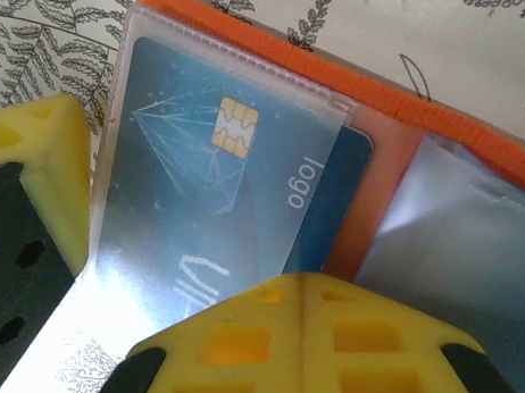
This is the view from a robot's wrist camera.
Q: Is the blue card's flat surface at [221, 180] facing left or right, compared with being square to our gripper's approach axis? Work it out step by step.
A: Normal (right, down, forward): x=-0.50, y=0.35, z=-0.79
Fingers: x=0.06, y=-0.56, z=0.83
Result: Left
